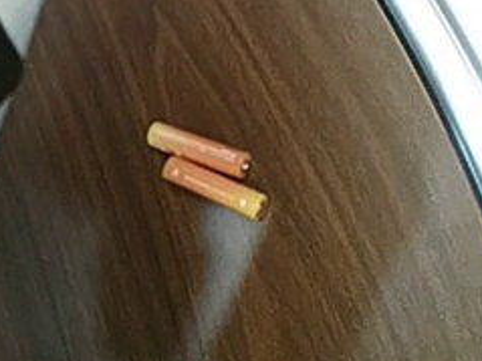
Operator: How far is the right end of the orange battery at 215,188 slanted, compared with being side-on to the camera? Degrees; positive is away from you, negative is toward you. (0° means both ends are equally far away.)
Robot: -19
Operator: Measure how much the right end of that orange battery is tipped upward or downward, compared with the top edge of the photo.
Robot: 24 deg down
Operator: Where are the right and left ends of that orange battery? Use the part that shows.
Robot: 266,210 and 164,165
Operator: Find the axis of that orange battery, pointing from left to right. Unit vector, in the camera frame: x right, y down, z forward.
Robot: [0.88, 0.36, -0.30]
